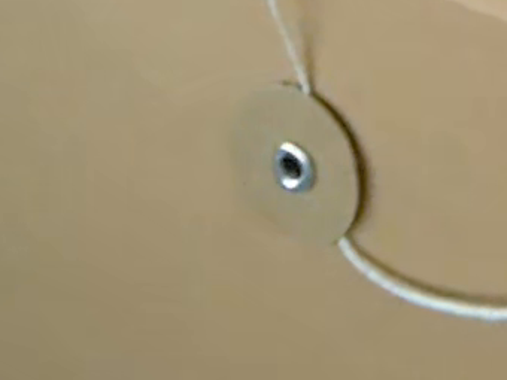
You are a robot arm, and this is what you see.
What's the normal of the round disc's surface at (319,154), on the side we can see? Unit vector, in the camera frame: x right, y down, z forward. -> (-0.73, 0.47, -0.50)
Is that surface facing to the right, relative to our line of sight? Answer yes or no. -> No.
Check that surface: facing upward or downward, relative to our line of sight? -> Down.
